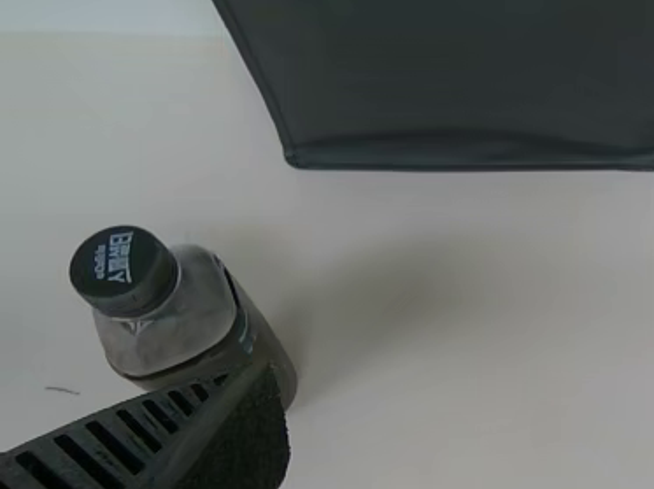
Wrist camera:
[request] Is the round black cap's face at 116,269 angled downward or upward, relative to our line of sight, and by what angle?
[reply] 33 degrees upward
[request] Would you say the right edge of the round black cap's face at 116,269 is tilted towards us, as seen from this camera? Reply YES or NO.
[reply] YES
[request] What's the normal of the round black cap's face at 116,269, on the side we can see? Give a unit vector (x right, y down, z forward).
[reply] (-0.24, -0.53, -0.81)
